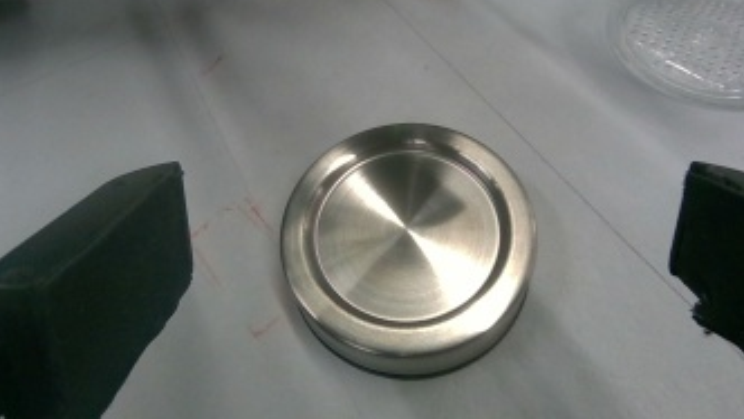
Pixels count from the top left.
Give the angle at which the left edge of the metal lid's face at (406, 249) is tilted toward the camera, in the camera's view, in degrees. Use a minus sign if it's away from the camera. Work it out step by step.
Normal (right, down, forward): (-0.12, -0.45, -0.88)
Result: -4

